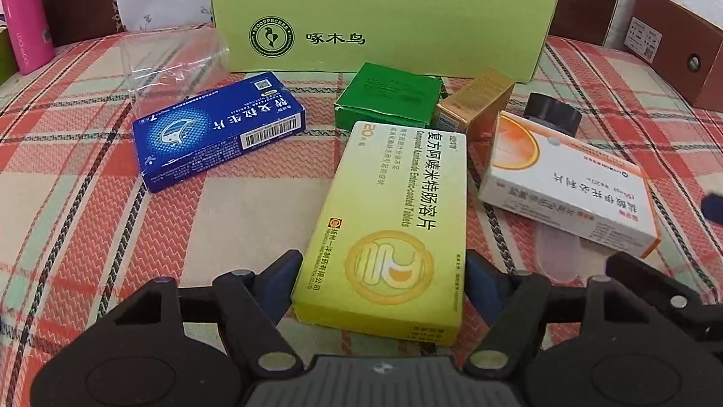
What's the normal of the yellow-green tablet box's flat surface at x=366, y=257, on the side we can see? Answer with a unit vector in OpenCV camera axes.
(-0.03, -0.60, -0.80)
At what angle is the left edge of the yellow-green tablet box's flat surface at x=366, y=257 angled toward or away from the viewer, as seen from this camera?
away from the viewer by 2°
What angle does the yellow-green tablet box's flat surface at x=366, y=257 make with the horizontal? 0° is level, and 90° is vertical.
5°
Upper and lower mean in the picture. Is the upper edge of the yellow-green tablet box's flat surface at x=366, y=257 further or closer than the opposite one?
further
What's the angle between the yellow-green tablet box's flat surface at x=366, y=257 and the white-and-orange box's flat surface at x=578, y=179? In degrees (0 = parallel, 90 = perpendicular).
6°
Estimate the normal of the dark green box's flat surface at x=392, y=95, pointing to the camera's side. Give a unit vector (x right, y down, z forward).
(0.05, -0.62, -0.78)
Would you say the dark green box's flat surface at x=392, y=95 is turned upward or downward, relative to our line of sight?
upward
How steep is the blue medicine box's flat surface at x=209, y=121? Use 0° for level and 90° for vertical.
2°
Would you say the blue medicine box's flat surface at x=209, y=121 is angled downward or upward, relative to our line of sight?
upward
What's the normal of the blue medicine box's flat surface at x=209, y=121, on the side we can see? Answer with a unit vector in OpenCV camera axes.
(0.08, -0.60, -0.79)
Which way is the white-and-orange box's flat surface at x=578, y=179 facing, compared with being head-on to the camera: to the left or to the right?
to the right
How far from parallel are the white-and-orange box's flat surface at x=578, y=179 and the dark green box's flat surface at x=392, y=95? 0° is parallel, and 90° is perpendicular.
2°
